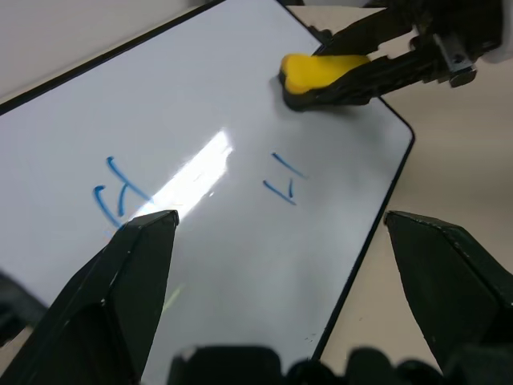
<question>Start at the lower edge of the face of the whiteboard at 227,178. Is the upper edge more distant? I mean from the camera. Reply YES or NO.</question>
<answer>YES</answer>
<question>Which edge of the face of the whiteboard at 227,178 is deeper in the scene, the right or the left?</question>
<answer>the right edge</answer>
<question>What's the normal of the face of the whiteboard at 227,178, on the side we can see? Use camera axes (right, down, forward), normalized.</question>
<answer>x=0.43, y=-0.39, z=-0.81</answer>
